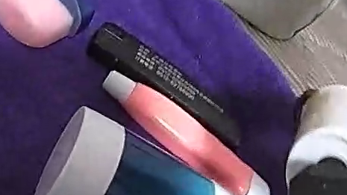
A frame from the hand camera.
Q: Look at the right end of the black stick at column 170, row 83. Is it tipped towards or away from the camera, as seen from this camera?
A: Away.
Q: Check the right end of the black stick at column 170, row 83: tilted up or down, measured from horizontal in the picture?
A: Down.
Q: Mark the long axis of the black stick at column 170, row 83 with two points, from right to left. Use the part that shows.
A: column 241, row 140 and column 94, row 31
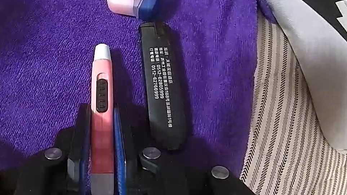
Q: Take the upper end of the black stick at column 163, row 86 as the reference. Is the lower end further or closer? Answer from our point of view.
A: Closer.
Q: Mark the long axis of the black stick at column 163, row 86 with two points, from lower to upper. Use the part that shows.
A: column 170, row 150 and column 152, row 21
